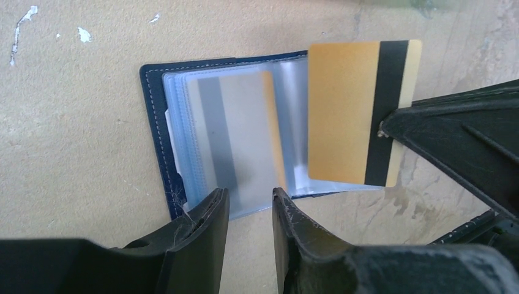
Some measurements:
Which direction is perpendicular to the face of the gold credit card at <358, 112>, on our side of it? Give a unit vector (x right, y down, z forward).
(-0.29, 0.40, -0.87)
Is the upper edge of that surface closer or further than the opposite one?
closer
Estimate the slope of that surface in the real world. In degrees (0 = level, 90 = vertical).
45 degrees
